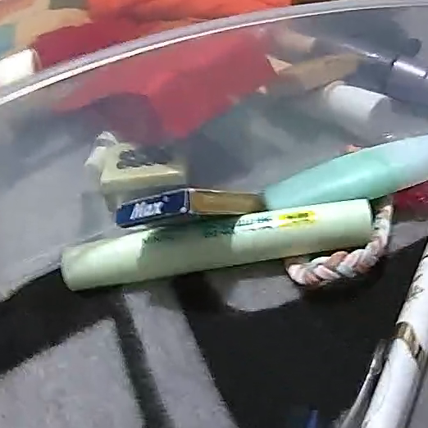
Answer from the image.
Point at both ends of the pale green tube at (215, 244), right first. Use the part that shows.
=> (372, 222) and (61, 270)
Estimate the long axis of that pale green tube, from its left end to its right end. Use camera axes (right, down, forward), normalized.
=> (0.98, -0.14, -0.14)
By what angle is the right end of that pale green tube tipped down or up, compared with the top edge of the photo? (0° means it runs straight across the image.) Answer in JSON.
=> {"direction": "up", "degrees": 9}
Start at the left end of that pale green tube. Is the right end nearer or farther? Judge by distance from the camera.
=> Nearer
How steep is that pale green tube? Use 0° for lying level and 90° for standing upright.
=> 3 deg
